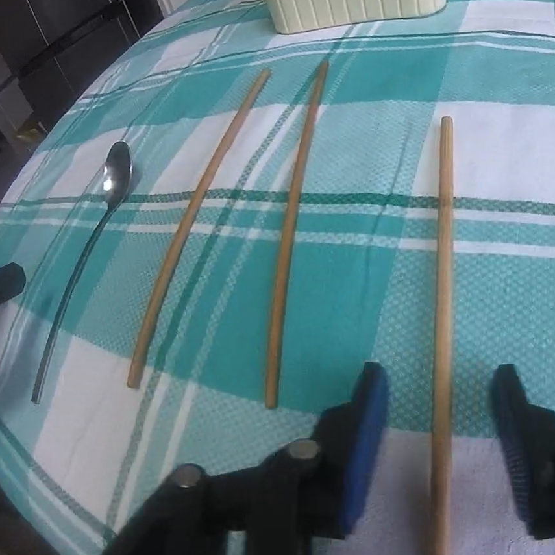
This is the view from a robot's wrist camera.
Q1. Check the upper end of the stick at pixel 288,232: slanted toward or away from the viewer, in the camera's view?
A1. away

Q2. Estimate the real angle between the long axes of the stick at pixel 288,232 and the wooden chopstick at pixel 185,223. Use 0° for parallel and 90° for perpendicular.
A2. 7°

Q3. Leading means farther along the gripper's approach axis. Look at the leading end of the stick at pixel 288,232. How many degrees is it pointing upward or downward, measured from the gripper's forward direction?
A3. 42° up

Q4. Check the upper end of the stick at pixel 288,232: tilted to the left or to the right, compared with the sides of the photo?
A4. right

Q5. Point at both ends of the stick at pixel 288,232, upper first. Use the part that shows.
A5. 325,60 and 271,408

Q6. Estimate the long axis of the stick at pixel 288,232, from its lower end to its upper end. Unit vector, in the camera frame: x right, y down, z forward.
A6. [0.12, -0.85, 0.51]

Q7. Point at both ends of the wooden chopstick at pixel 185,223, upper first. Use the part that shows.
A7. 268,70 and 131,388

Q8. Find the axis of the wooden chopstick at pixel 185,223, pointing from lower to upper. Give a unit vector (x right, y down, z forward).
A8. [0.23, -0.86, 0.45]

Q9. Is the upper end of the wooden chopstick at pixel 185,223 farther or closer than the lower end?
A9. farther

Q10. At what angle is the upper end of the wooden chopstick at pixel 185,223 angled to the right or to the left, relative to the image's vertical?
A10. 23° right

